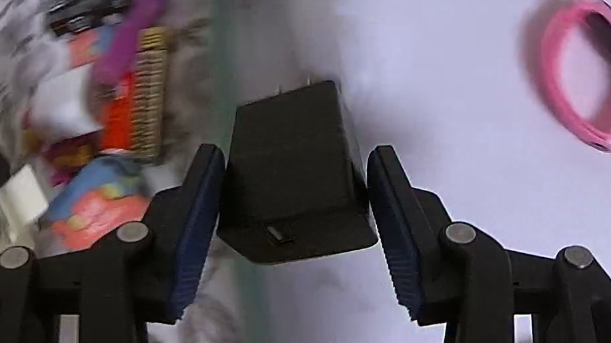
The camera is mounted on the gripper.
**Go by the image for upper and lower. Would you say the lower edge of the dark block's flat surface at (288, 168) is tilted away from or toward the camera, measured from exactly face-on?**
toward

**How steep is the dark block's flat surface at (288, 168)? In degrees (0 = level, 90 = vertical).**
18°

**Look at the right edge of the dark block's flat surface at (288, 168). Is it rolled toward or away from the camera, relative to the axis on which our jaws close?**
toward

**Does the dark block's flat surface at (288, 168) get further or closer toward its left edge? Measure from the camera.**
further

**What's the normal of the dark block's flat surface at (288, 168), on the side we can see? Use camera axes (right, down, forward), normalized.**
[-0.27, -0.41, -0.87]

